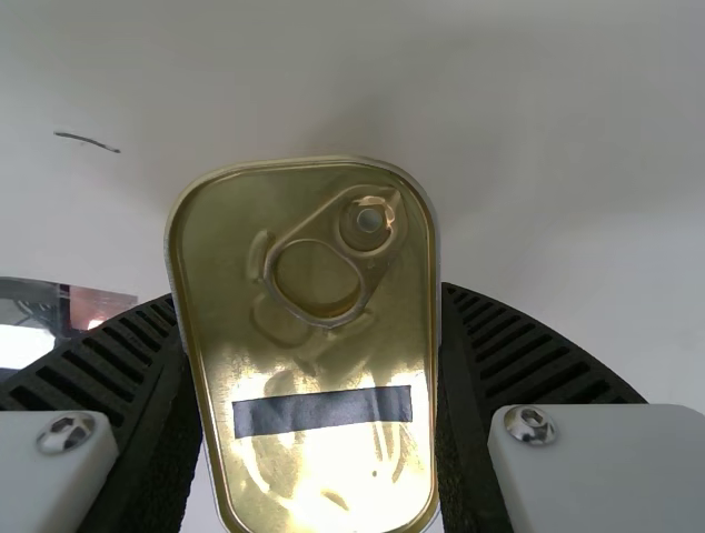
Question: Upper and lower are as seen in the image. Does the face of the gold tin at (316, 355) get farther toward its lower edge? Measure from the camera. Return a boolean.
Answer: True

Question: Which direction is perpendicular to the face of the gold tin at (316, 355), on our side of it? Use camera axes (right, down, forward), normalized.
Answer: (0.07, 0.16, -0.99)

